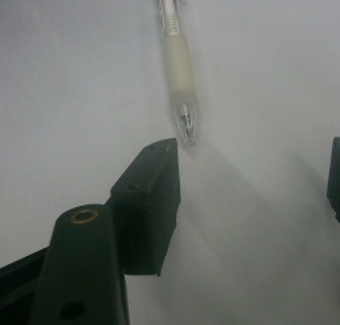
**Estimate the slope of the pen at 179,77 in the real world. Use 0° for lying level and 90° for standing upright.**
1 degree

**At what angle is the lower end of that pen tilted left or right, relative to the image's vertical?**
right by 9 degrees

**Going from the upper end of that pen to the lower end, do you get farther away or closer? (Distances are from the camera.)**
closer

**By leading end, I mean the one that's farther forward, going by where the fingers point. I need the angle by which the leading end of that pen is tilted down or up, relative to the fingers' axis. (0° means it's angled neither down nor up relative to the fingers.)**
up by 48 degrees

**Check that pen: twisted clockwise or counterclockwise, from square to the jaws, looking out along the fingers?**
counterclockwise

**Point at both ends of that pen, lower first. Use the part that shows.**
190,144 and 167,0

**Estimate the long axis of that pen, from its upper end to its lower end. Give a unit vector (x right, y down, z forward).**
x=0.11, y=0.90, z=-0.42

